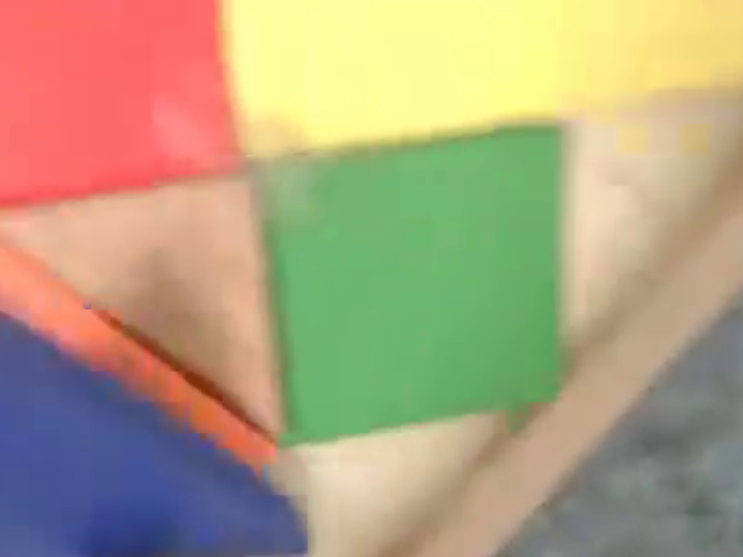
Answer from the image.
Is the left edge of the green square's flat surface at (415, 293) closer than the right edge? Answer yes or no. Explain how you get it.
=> Normal (right, down, forward): [0.27, 0.12, -0.95]
Result: Yes
